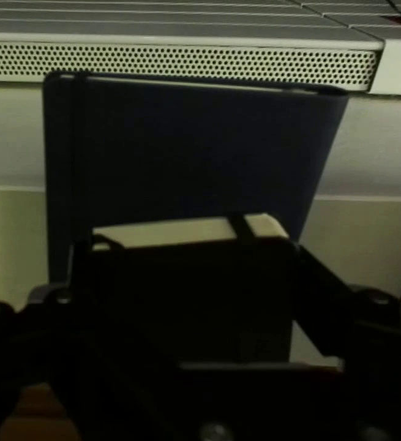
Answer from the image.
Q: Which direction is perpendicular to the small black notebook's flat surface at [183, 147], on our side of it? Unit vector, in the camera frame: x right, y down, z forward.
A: (0.11, 0.52, -0.85)
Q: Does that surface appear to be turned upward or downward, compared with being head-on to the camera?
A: down
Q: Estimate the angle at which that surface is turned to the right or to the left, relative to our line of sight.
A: 5° right
